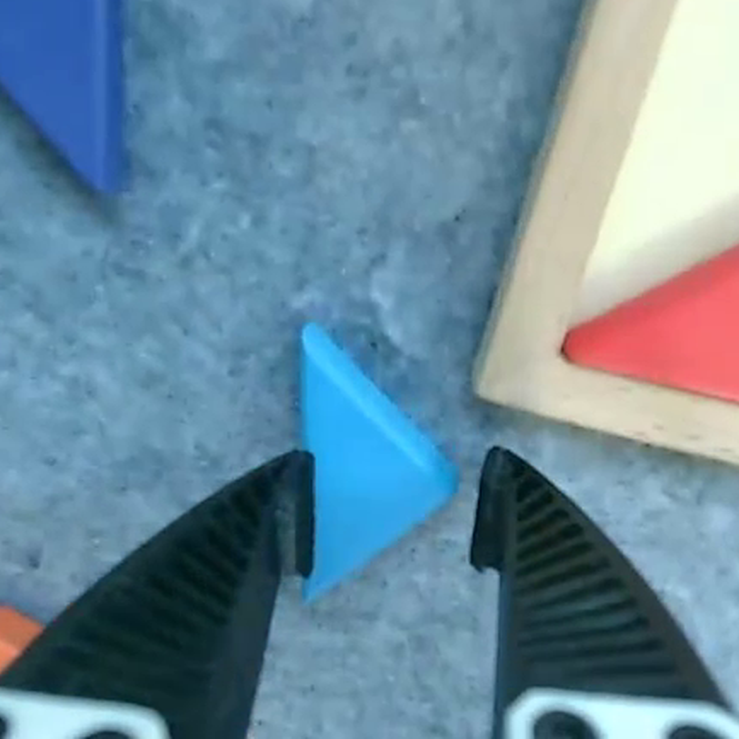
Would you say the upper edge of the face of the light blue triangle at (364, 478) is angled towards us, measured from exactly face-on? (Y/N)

Y

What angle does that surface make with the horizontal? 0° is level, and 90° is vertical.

6 deg

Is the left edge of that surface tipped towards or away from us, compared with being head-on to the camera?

away

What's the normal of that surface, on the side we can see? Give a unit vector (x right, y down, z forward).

[-0.15, 0.38, -0.91]

